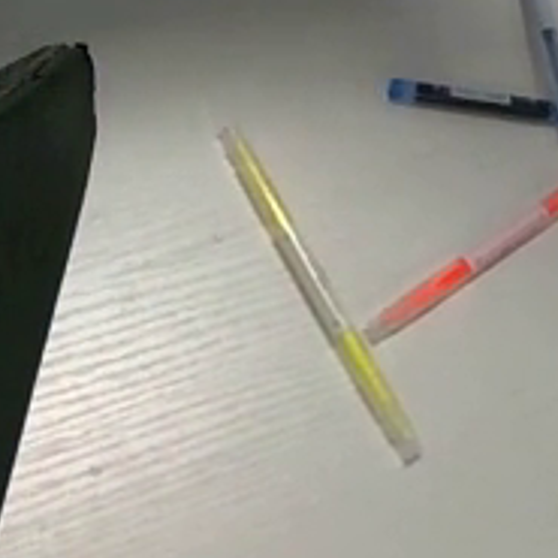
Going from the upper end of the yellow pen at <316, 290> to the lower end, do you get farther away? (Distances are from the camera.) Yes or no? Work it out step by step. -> Ends: lower <414, 460>; upper <224, 129>
Axis, upper to lower (right, down, forward): [0.50, 0.84, -0.21]
Result: no
